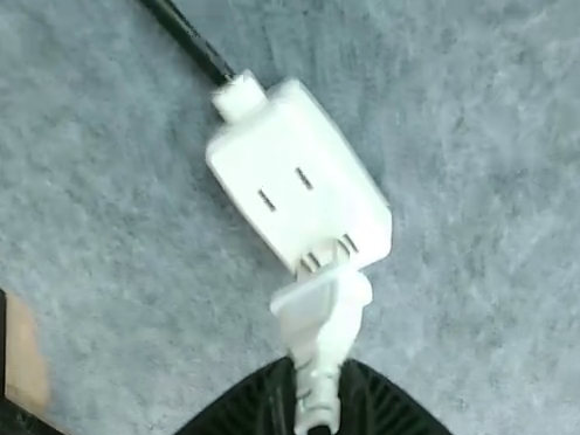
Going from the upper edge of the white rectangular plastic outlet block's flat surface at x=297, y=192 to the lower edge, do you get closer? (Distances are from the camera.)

No.

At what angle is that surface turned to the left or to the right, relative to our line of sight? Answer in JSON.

{"direction": "left", "degrees": 9}

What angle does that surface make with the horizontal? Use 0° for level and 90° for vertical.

3 degrees.

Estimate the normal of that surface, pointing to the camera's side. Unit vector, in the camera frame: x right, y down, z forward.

x=-0.16, y=0.41, z=-0.90

